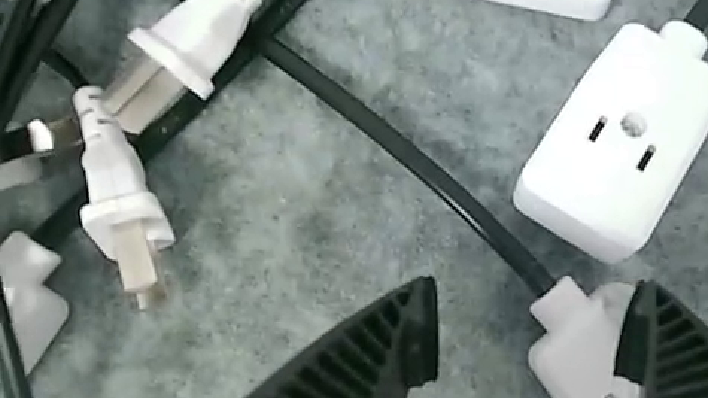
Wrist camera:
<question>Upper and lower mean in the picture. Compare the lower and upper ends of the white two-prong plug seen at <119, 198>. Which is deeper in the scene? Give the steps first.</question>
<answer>Ends: lower <149, 305>; upper <88, 87>
Axis, upper to lower (right, down, forward): x=0.36, y=0.82, z=-0.45
Result: Upper.</answer>
